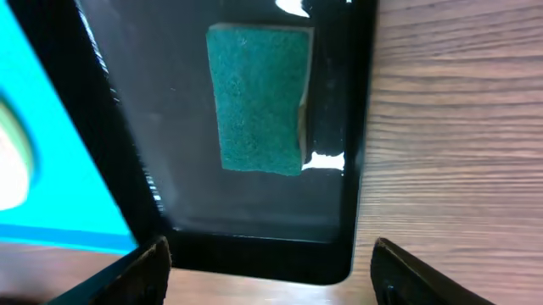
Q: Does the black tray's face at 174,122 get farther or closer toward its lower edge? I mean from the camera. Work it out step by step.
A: Normal (right, down, forward): (-0.19, 0.53, -0.83)
Result: farther
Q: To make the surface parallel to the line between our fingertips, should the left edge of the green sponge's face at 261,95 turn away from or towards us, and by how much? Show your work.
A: Normal (right, down, forward): (-0.17, 0.56, -0.81)
Line between the fingertips: (1.00, 0.01, 0.00)
Result: turn it towards us by 10 degrees
